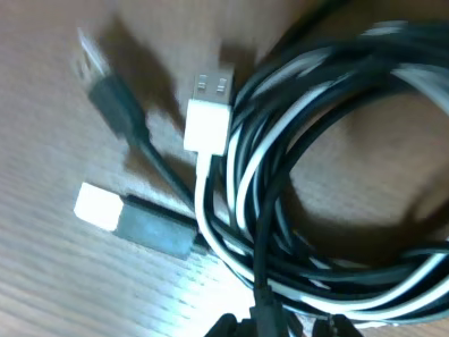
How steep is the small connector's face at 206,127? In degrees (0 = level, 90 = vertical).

8 degrees.

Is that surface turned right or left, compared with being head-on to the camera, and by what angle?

14 degrees left.

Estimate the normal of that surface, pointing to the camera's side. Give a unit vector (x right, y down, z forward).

x=-0.19, y=0.17, z=-0.97

